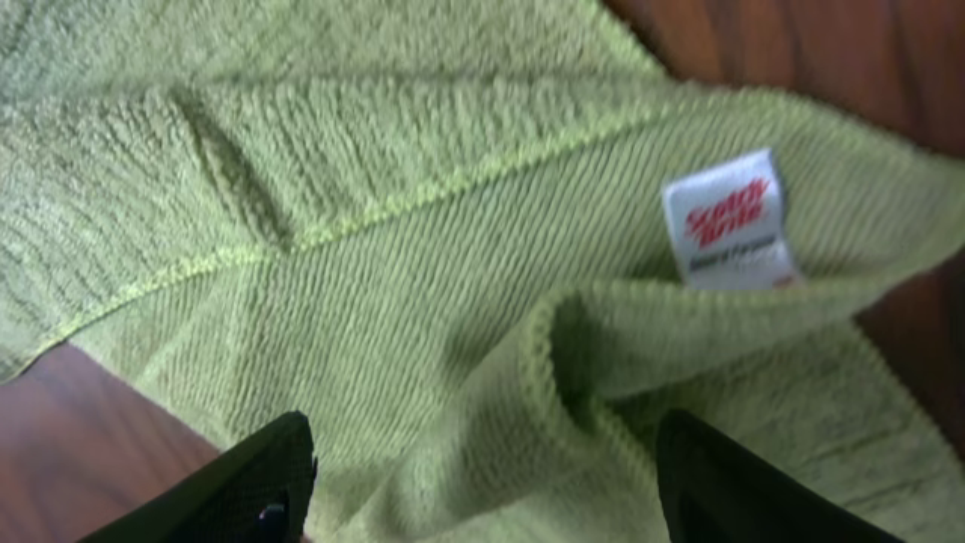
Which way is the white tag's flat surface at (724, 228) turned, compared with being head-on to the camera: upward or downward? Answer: down
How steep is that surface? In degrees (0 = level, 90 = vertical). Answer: 4 degrees
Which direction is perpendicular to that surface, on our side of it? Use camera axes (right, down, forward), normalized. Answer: (-0.12, 0.34, -0.93)
